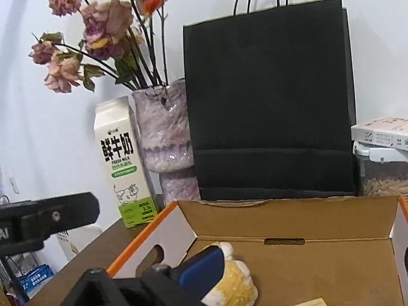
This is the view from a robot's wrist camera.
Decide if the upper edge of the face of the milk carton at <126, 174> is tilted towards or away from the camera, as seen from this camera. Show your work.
Normal (right, down, forward): (0.11, 0.23, -0.97)
Result: towards the camera
